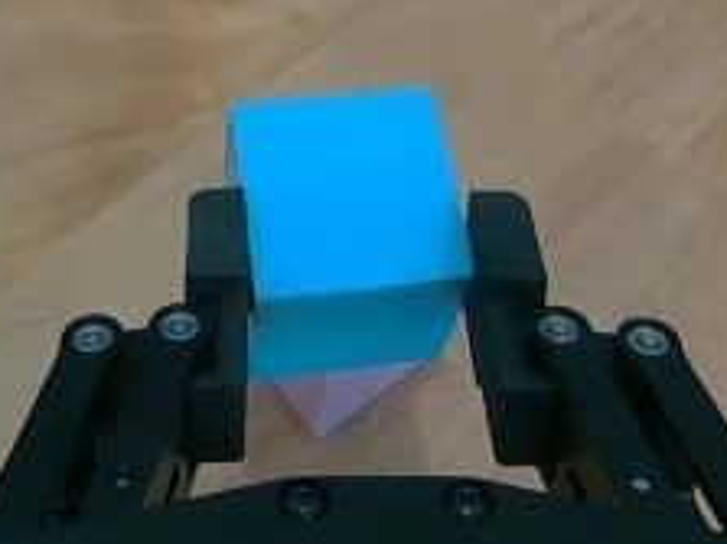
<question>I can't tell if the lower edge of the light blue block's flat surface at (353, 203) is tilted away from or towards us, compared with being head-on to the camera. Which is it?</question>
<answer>Towards</answer>
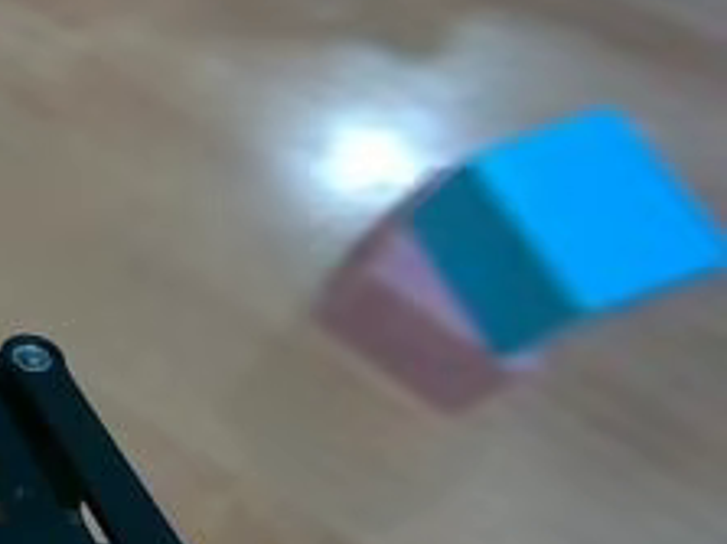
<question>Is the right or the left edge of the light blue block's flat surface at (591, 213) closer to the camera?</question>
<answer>Left</answer>
